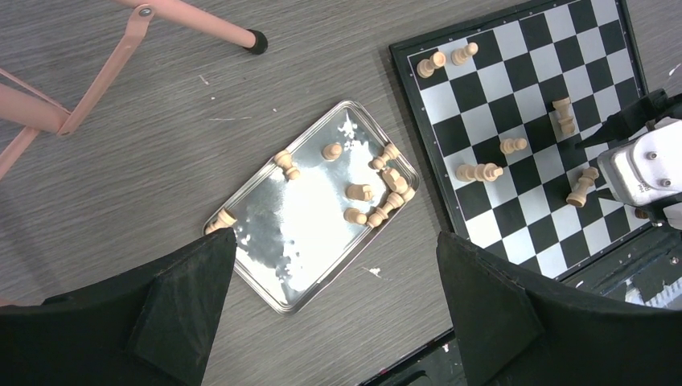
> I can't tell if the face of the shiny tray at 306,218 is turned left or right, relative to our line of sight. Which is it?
right
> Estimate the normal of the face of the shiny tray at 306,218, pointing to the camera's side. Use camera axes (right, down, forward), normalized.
(0.25, 0.02, -0.97)
